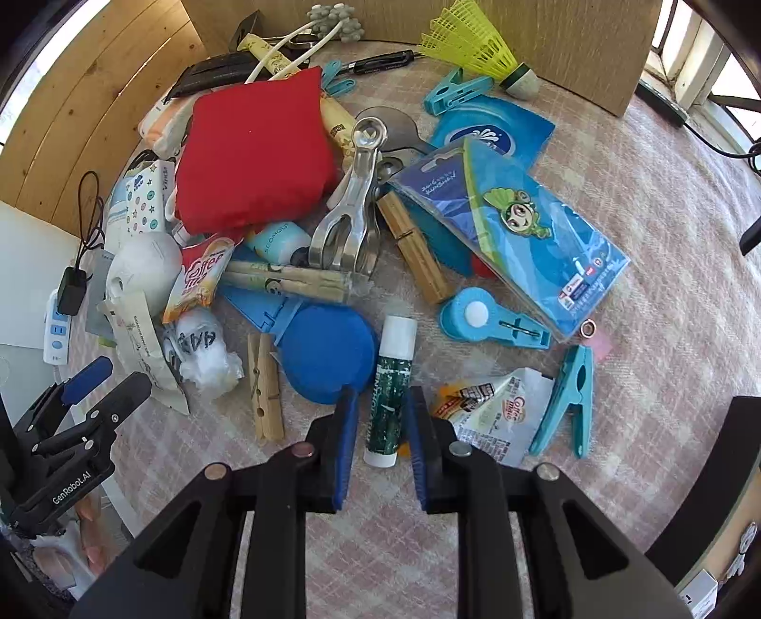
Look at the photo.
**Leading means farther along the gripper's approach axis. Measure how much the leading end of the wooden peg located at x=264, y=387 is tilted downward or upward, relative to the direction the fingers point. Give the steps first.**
Ends: upper x=260, y=332; lower x=271, y=442
Axis, lower to upper (right, down, forward): (-0.08, -0.99, 0.14)
Fingers: (0.00, -0.23, 0.97)
Result: up by 69 deg

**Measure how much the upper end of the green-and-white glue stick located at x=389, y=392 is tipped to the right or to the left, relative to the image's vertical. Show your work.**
Ends: upper x=401, y=315; lower x=377, y=467
Result: right by 9 deg

